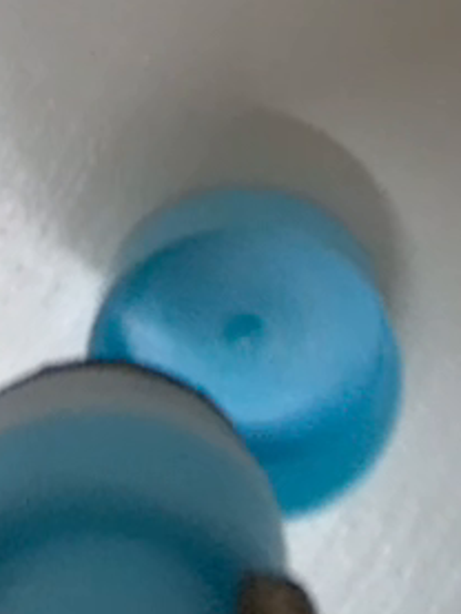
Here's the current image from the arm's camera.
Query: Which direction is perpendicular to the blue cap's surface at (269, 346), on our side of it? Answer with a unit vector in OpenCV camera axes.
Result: x=0.01, y=0.42, z=-0.91
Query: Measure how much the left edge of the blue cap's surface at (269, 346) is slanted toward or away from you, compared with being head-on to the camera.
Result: Toward me by 2°.
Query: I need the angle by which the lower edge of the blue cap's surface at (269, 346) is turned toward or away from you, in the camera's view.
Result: Away from me by 26°.
